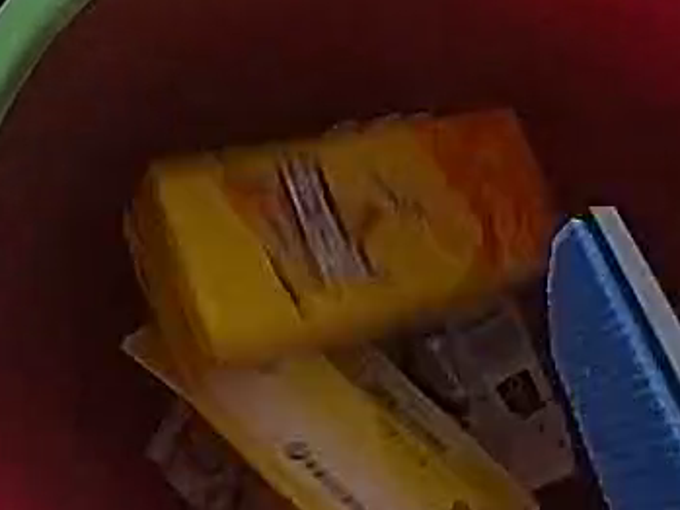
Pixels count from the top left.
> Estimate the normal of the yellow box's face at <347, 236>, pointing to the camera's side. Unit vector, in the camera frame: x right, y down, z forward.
[0.30, -0.21, -0.93]
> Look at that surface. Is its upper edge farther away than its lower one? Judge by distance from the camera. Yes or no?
yes
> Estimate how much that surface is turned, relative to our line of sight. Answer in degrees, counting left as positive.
-18
